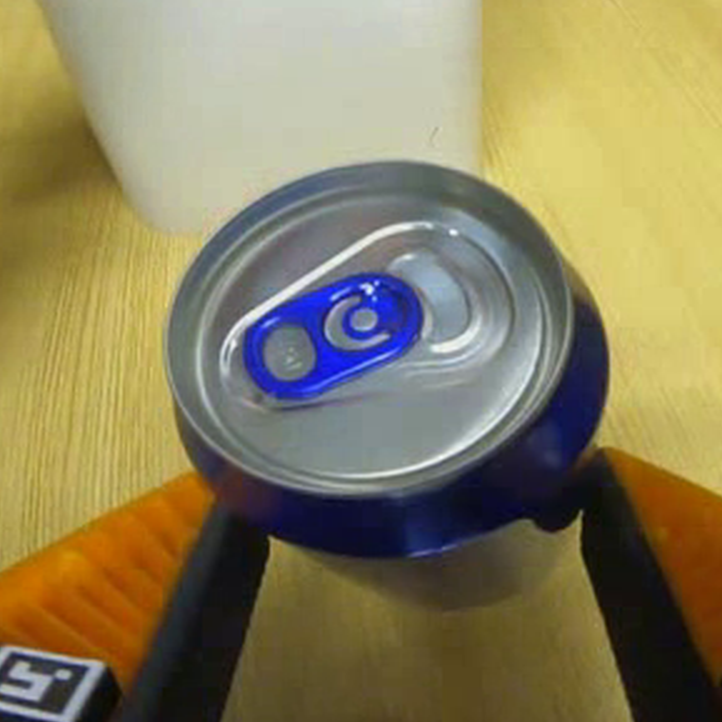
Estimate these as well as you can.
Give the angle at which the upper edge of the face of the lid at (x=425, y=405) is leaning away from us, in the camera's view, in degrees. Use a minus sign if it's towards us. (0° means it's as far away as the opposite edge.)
5
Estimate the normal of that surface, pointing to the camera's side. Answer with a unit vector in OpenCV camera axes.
x=-0.20, y=-0.15, z=-0.97
